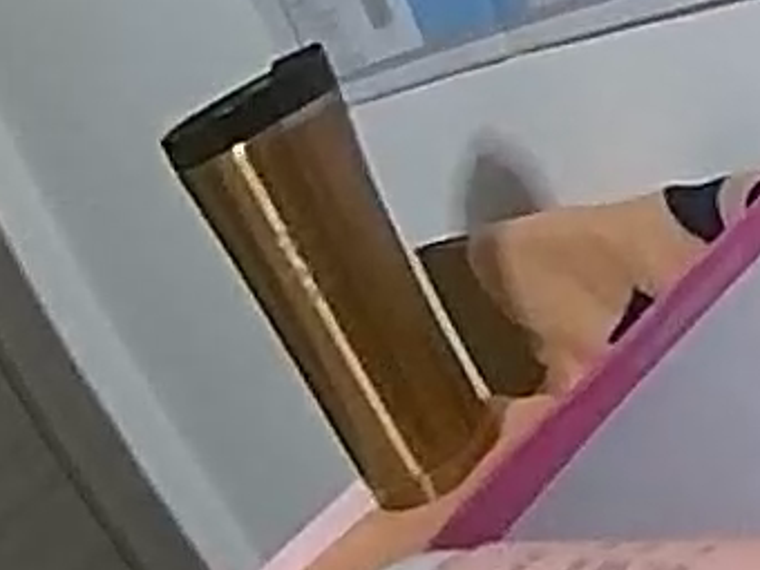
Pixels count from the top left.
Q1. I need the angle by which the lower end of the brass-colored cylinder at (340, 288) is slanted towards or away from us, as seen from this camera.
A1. 18° away

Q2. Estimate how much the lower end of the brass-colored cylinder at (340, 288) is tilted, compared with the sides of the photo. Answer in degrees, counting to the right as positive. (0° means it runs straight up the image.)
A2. 28

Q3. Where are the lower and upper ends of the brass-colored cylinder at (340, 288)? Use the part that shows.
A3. (454, 488) and (237, 83)

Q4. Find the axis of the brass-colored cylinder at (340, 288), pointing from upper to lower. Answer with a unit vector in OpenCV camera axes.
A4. x=0.46, y=0.83, z=0.31

